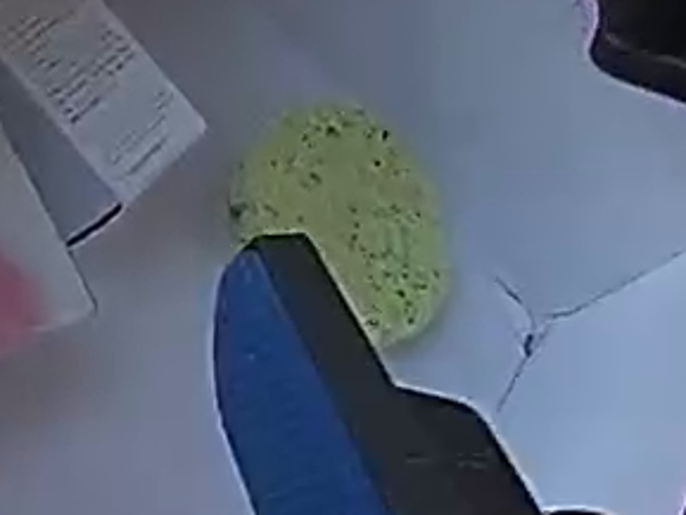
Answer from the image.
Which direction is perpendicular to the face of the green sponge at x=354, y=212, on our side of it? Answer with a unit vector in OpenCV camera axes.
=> [0.63, -0.35, -0.70]
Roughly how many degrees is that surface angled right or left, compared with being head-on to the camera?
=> 43 degrees right
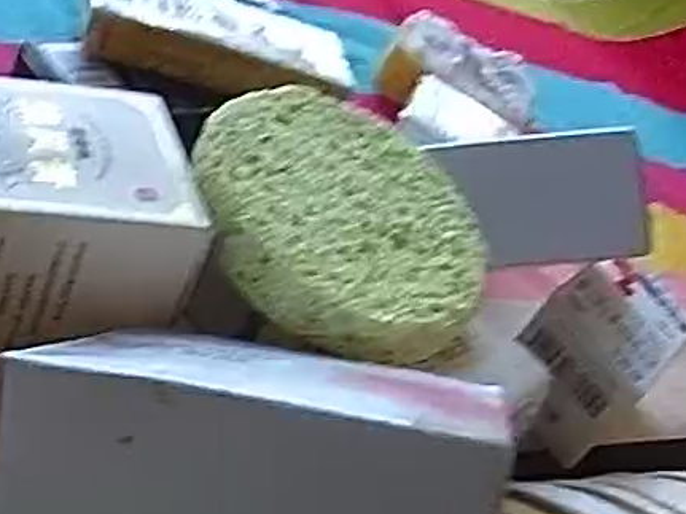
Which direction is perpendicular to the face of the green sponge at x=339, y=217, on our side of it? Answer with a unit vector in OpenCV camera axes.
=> [0.49, -0.63, -0.60]
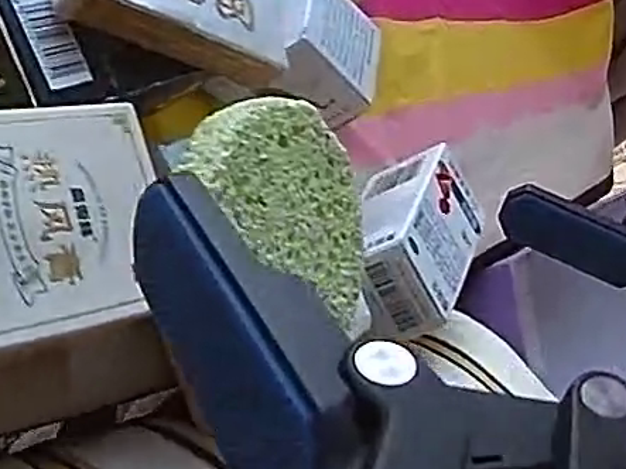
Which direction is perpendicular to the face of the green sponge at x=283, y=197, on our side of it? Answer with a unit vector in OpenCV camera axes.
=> [0.81, -0.20, -0.55]
